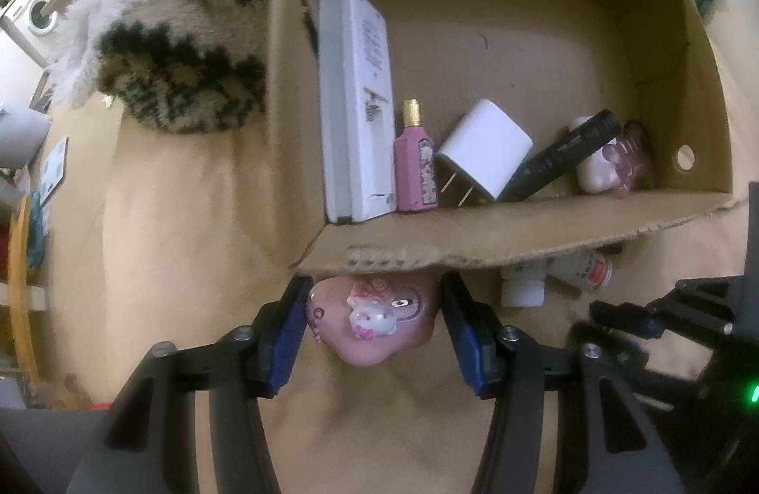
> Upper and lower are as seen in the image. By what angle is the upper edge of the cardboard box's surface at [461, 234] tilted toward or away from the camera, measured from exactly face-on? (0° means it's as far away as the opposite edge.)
75° away
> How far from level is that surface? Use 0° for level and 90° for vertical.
66°
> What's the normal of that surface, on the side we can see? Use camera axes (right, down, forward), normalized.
[-0.04, -0.96, -0.29]
